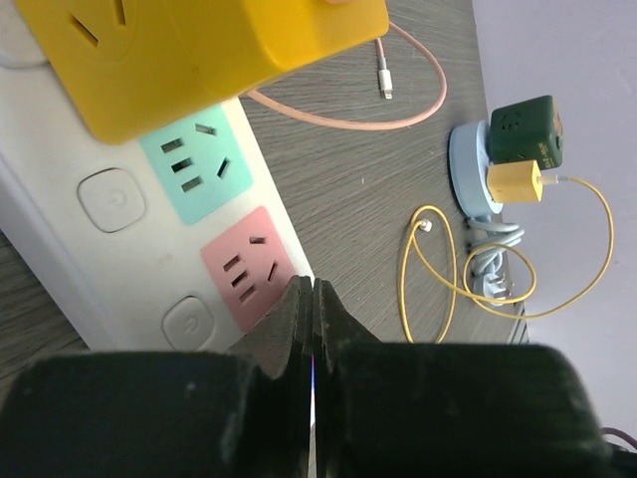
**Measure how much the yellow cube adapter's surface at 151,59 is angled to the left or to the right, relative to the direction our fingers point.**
Left by 28 deg

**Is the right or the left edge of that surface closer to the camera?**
Right

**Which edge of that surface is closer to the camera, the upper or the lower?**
Upper

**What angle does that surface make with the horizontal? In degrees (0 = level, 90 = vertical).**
88 deg

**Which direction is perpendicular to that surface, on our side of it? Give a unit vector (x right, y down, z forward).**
[-0.45, 0.52, -0.72]

